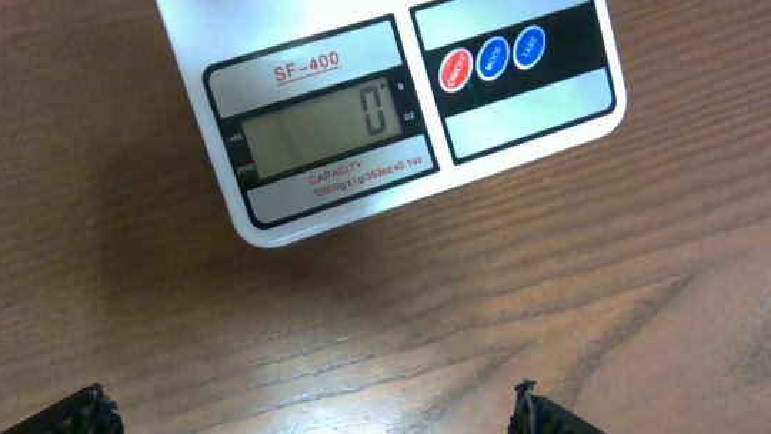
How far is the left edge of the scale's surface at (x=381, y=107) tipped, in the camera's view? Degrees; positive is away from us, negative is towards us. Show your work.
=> Normal (right, down, forward): (0.28, -0.01, -0.96)
Result: -16
